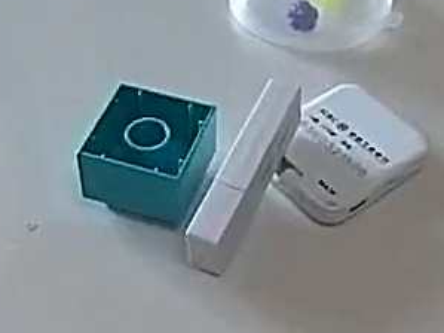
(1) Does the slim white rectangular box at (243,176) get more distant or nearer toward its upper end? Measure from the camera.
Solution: more distant
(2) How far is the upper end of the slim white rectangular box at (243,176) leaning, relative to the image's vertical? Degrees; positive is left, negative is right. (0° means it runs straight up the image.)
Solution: -27
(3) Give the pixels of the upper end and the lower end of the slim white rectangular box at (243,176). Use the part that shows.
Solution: (290,83) and (196,269)
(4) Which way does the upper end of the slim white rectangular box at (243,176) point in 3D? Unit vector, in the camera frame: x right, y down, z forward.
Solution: (0.41, -0.80, 0.44)
